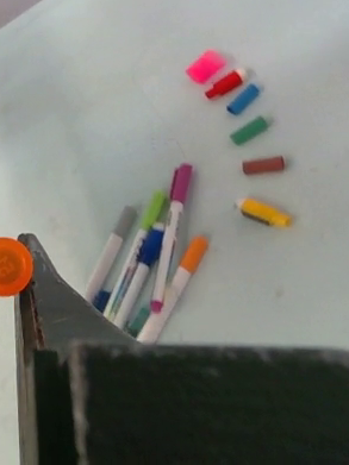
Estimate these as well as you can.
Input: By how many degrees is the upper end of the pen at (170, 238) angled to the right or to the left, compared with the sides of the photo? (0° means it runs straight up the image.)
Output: 12° to the right
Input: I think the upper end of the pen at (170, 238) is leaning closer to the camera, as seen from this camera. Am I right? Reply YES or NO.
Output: NO
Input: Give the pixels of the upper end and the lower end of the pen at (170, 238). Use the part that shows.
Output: (185, 163) and (154, 313)
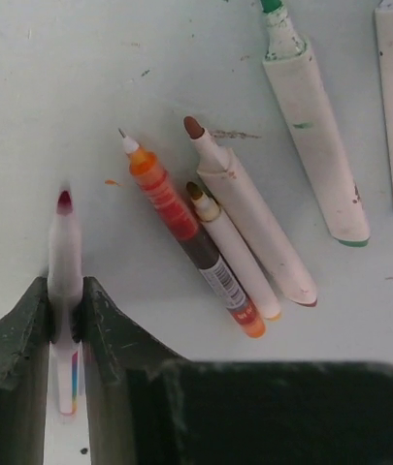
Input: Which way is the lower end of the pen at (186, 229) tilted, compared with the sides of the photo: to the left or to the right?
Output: To the right
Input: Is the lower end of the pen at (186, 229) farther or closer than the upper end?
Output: Farther
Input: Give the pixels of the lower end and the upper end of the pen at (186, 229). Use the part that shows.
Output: (259, 336) and (118, 131)
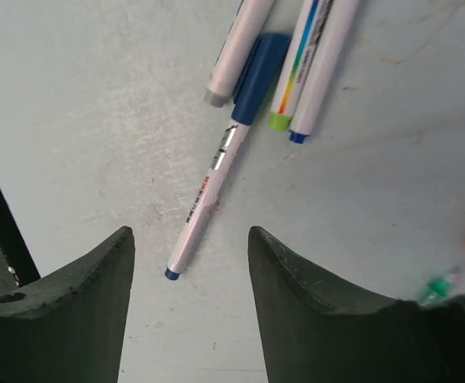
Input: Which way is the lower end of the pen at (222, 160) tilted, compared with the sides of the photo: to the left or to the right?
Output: To the left
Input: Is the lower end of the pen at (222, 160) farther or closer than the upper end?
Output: Farther
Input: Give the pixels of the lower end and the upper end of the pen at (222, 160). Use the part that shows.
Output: (171, 280) and (277, 30)
